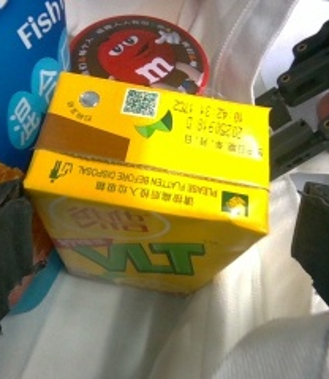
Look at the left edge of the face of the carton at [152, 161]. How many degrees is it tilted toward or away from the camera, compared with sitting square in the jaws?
toward by 1 degree
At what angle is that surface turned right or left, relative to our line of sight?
right by 5 degrees
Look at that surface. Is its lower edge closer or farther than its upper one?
closer
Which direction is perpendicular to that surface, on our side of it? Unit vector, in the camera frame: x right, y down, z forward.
(0.11, -0.40, -0.91)
